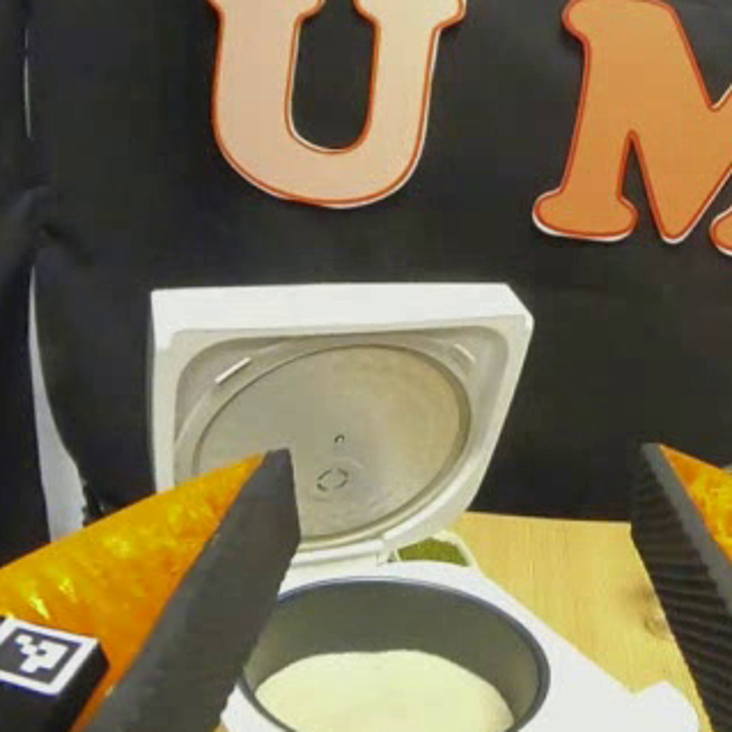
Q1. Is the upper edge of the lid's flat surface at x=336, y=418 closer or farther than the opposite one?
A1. closer

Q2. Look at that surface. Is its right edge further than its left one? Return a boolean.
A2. true

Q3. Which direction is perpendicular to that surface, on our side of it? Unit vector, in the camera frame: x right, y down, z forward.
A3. x=0.39, y=0.53, z=-0.75

